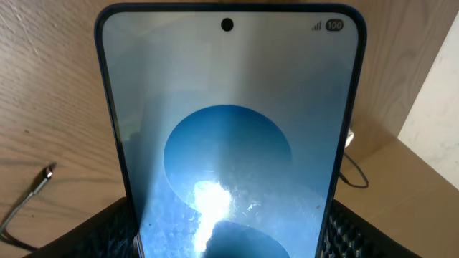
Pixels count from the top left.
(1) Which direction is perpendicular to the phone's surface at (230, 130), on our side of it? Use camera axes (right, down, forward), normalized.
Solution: (-0.06, 0.37, -0.93)
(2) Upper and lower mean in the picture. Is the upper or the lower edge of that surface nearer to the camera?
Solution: the upper edge
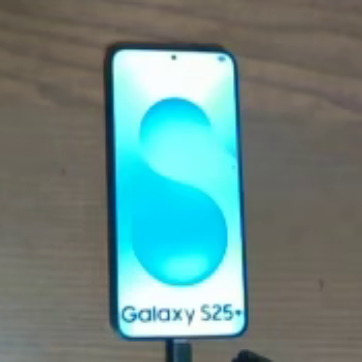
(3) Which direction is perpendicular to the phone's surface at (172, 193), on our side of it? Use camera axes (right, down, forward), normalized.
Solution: (0.46, -0.07, -0.89)
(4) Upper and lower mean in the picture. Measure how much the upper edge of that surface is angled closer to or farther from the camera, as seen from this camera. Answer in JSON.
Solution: {"direction": "farther", "degrees": 3}
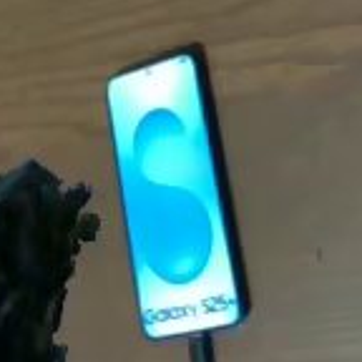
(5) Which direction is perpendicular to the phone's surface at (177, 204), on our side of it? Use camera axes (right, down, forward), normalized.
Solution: (-0.66, 0.13, -0.74)
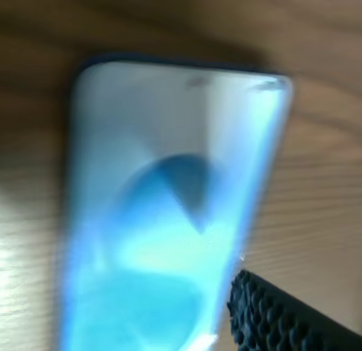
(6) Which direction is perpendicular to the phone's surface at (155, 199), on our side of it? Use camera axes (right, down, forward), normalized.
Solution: (0.57, 0.33, -0.76)
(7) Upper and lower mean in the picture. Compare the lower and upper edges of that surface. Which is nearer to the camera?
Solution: the upper edge
